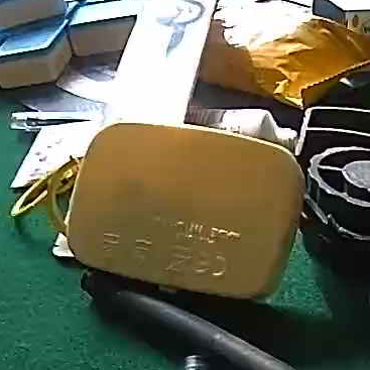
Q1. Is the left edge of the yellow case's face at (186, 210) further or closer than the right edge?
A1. Further

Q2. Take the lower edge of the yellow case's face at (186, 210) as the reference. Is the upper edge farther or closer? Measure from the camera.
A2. Farther

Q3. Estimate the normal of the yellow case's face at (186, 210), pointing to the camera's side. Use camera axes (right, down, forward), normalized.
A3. [-0.29, -0.19, -0.94]

